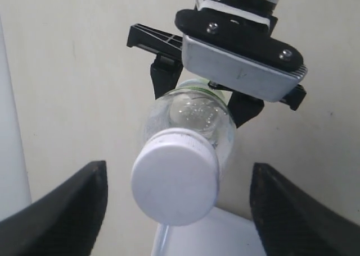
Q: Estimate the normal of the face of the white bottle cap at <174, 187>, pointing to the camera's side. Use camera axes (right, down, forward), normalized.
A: [-0.23, 0.12, -0.97]
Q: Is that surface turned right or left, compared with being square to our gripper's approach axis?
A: Left
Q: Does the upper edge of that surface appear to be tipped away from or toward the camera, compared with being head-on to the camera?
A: Toward the camera
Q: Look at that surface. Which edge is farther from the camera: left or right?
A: The left edge
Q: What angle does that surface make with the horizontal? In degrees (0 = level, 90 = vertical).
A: 9 degrees
